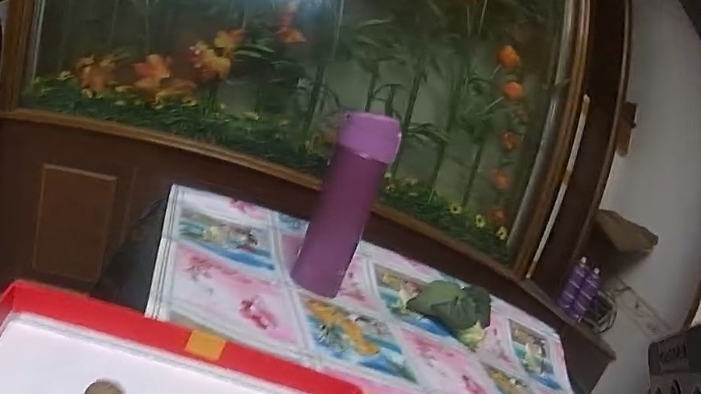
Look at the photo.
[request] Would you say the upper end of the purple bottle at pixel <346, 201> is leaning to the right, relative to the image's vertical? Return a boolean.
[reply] True
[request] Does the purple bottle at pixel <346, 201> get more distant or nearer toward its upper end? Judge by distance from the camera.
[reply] Nearer
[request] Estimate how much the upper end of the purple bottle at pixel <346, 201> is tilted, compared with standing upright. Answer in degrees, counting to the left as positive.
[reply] 3
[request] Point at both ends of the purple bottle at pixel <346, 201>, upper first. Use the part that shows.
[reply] <375, 109> and <311, 291>
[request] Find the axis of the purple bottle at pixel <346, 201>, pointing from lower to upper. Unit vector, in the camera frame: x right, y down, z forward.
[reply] x=0.37, y=-0.91, z=-0.16
